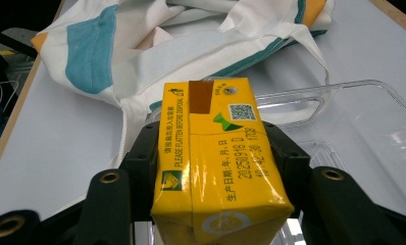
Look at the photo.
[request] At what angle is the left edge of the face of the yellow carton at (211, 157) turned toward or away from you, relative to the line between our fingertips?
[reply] 5 degrees away
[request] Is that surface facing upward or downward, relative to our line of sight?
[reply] Up
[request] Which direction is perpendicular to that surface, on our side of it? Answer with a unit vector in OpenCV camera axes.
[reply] [-0.03, -0.68, -0.73]
